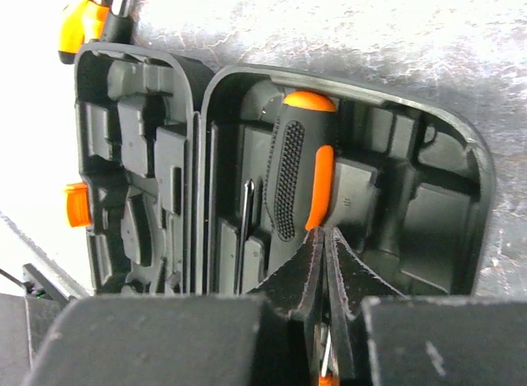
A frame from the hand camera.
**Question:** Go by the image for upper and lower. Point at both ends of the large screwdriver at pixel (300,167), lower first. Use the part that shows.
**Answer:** (290,241) and (310,91)

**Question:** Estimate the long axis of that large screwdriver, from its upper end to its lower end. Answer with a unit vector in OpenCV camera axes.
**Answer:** [-0.10, 0.96, 0.25]

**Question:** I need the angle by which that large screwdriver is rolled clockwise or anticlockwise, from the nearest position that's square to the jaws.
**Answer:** 11° clockwise

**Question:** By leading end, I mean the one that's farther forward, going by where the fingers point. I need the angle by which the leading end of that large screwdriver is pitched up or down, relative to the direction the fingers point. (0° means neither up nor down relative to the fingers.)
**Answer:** 53° up

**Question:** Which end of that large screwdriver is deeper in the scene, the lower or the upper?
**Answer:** lower

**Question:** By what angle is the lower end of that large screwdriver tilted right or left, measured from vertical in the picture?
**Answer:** 7° left

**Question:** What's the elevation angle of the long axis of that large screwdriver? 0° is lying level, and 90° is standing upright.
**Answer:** 4°

